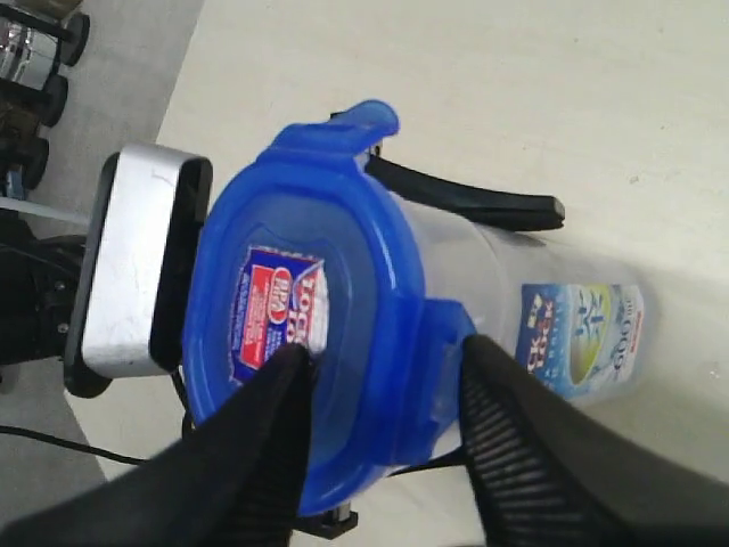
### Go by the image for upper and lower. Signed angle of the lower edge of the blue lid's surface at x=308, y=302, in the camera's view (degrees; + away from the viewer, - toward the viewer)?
-2

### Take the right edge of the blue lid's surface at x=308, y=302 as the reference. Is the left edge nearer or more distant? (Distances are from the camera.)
more distant

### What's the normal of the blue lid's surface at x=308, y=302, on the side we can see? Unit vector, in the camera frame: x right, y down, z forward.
x=-0.68, y=-0.06, z=-0.73

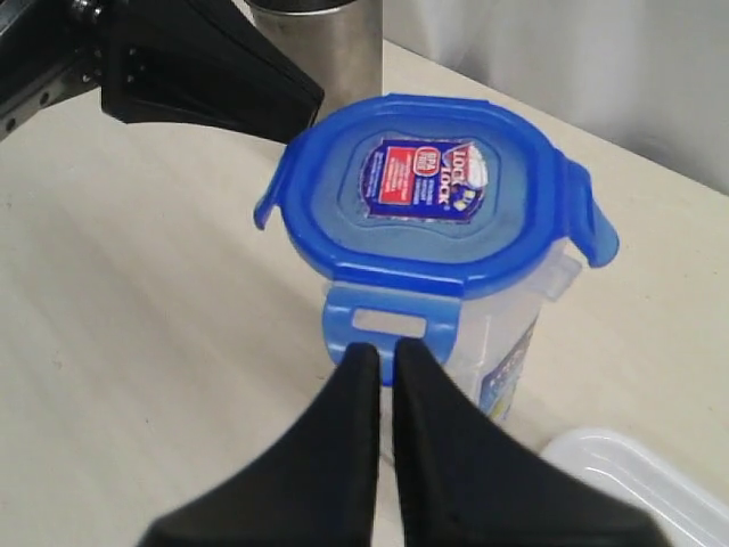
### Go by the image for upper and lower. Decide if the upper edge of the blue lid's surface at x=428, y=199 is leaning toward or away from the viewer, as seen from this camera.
away

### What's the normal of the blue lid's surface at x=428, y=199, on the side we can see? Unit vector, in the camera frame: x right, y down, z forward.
x=-0.07, y=-0.64, z=-0.77

